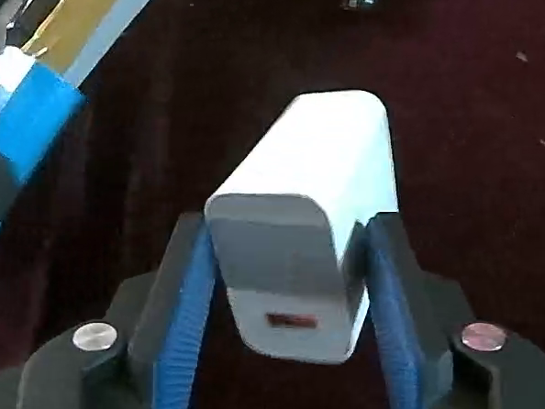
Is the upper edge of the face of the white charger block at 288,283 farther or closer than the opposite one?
Closer
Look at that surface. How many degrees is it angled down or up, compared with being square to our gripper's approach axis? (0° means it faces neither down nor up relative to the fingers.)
11° down
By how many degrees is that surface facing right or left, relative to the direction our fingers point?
14° left
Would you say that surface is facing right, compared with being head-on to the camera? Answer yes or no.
No
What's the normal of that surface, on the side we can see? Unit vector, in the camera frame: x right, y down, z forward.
x=-0.26, y=0.58, z=-0.77
